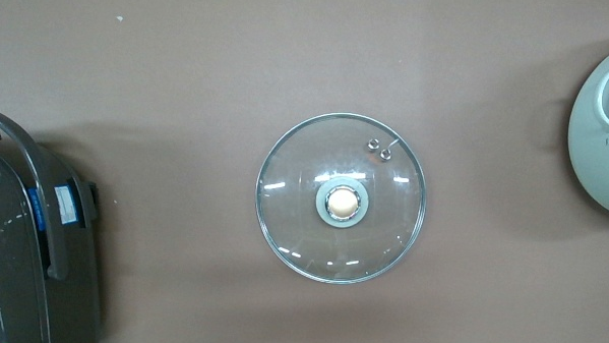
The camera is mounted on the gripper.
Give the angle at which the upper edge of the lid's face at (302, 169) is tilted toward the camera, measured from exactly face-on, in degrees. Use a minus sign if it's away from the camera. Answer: 0
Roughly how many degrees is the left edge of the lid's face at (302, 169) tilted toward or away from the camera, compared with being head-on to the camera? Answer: Away by 3°.
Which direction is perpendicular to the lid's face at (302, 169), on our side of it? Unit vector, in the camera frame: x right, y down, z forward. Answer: (-0.05, 0.00, -1.00)
